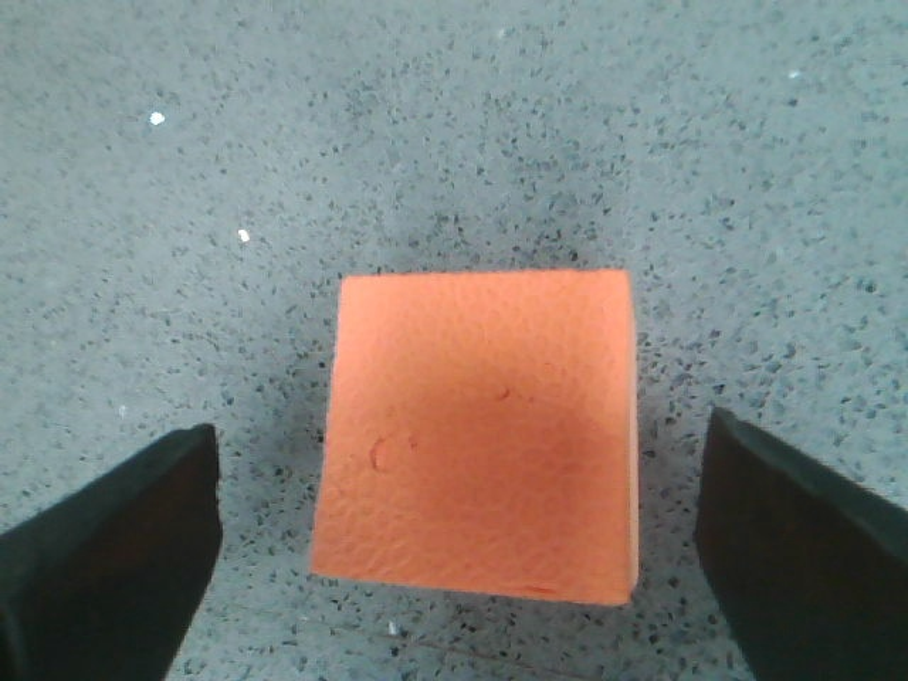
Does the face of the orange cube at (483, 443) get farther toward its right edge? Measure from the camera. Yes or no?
No
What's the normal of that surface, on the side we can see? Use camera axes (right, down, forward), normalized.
[-0.27, -0.24, -0.93]
